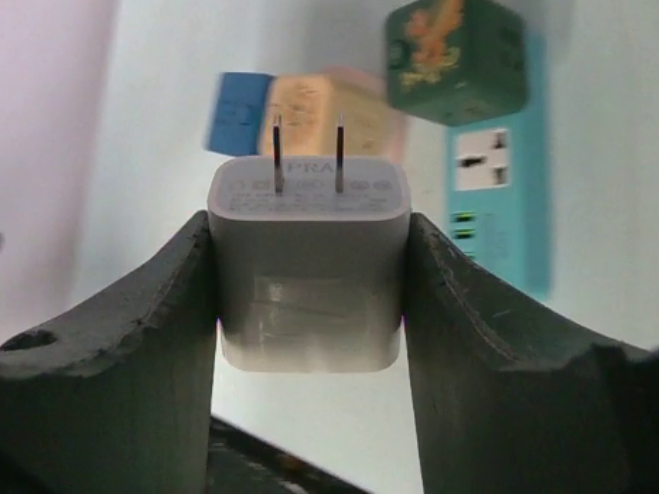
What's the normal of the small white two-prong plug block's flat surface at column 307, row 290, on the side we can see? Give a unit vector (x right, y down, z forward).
x=0.00, y=0.57, z=-0.82
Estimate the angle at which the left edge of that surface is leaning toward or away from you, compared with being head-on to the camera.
away from me by 2°
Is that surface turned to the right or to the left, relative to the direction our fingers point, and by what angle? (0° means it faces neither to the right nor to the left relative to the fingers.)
0°
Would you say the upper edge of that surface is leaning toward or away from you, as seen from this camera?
toward me
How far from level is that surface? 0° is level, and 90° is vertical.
58°
